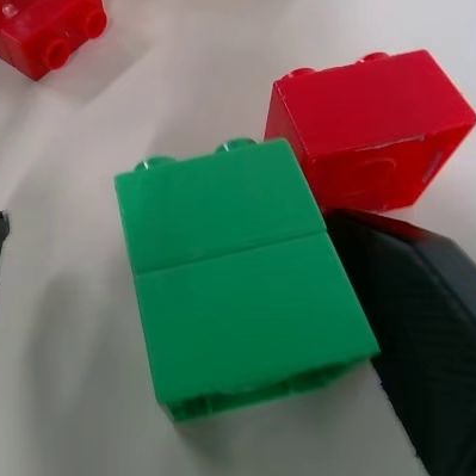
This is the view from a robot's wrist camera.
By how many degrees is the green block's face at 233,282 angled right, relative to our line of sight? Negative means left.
2

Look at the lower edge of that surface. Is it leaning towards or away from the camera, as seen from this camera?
Towards the camera.

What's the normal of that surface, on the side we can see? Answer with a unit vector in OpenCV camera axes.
(0.04, -0.42, -0.91)

